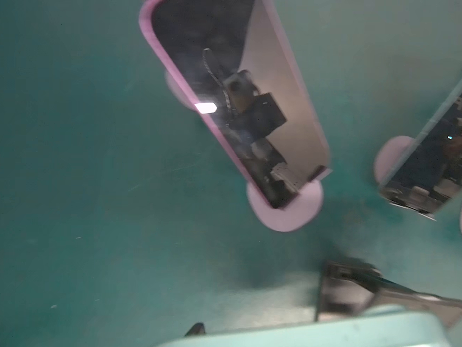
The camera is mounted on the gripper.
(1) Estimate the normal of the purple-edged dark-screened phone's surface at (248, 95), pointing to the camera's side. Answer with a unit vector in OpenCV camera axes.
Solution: [0.30, 0.27, -0.92]
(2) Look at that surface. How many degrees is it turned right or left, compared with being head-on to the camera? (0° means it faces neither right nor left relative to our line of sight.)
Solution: right by 21 degrees
